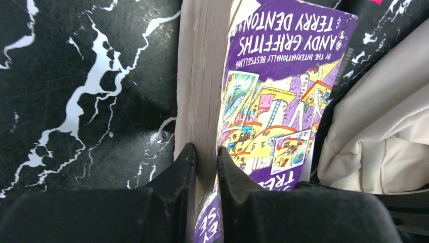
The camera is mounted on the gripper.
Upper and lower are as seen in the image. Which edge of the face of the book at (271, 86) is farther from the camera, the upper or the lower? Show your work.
Normal (right, down, forward): (0.48, 0.38, -0.79)
Result: Lower
